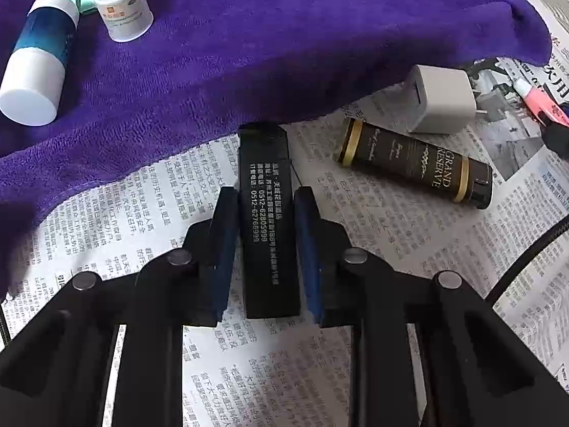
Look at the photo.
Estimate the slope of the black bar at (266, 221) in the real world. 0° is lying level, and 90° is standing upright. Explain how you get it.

Ends: lower (272, 318); upper (261, 122)
Axis, upper to lower (right, down, forward): x=0.08, y=0.97, z=-0.21
Up: x=0.04, y=-0.19, z=-0.98
Result: 1 degree.

